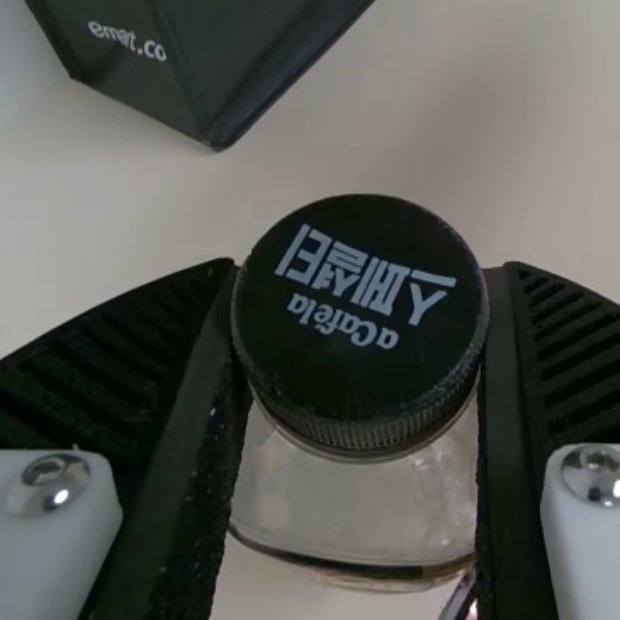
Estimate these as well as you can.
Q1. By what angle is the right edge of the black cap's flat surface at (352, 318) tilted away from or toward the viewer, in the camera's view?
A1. toward the viewer by 4°

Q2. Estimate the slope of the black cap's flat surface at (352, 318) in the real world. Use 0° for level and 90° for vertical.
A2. 2°

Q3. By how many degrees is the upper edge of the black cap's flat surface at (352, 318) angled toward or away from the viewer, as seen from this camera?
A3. away from the viewer by 25°

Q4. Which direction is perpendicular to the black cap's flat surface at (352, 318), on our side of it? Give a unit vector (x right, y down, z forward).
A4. [-0.12, -0.44, -0.89]

